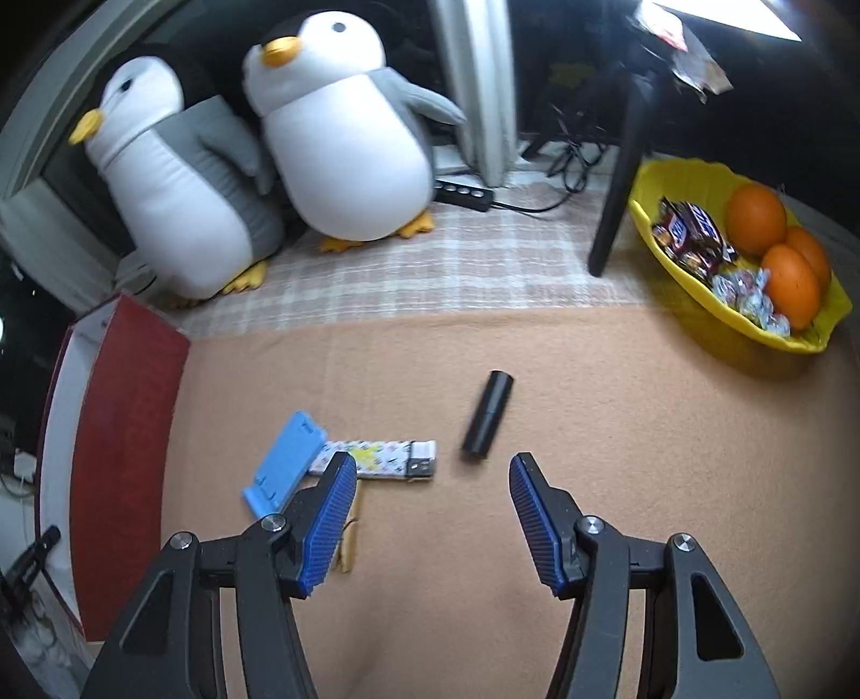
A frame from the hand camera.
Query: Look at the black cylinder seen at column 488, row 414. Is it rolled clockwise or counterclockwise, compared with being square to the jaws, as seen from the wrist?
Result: CW.
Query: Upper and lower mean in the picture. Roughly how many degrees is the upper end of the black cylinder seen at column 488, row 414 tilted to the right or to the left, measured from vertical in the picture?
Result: 21° right.
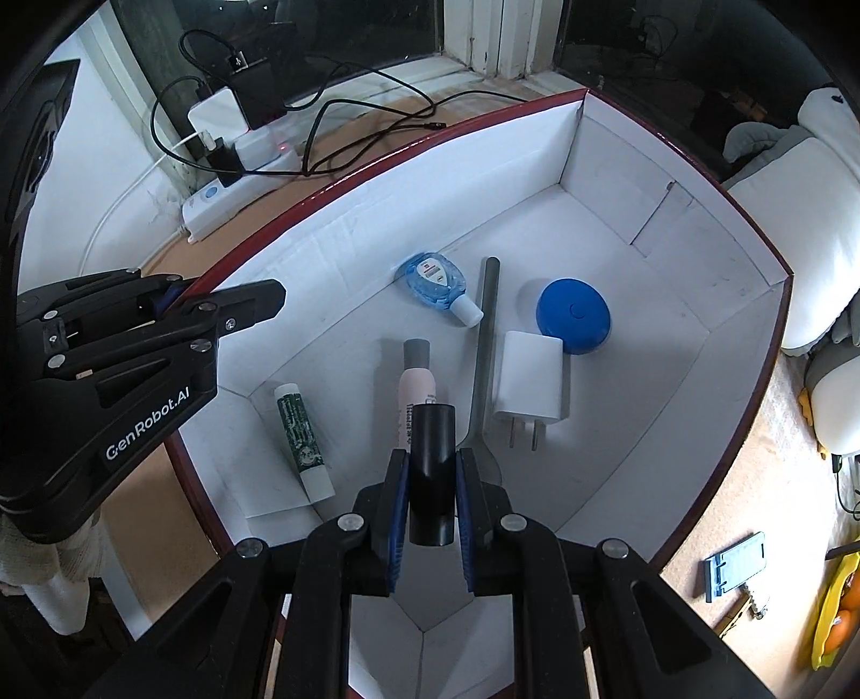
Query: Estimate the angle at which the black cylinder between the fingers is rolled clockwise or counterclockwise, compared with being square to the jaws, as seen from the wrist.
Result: 1° CW.
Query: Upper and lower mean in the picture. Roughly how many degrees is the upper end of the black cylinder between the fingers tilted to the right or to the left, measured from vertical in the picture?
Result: 1° right.
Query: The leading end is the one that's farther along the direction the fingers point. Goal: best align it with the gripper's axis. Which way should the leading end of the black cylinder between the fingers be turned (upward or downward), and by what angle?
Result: Turn it 61° down.
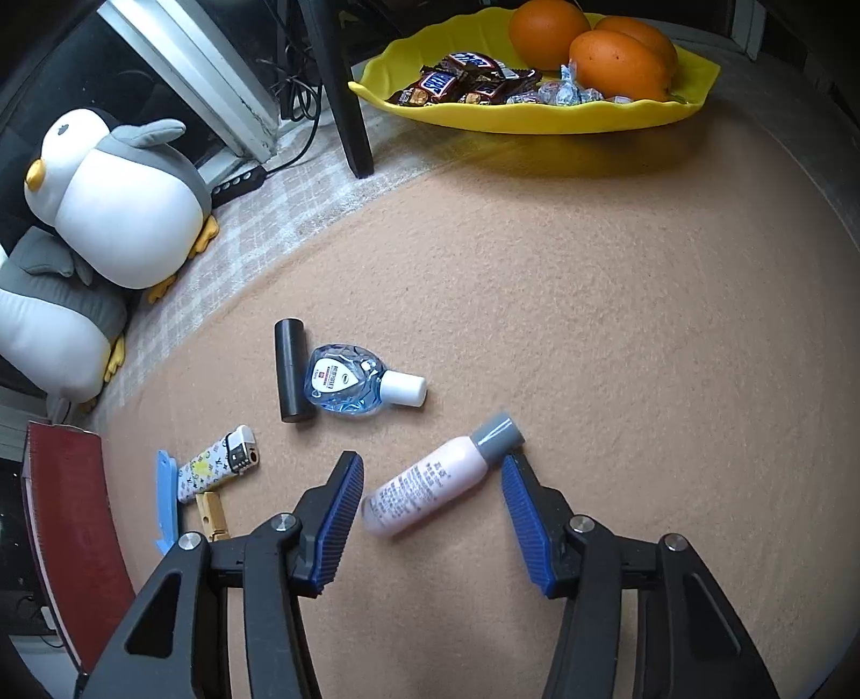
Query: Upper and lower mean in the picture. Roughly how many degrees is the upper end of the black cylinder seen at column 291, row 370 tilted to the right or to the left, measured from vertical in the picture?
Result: 3° left.
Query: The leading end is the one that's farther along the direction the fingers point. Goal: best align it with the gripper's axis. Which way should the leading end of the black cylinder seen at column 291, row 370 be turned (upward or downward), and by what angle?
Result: Turn it 58° down.
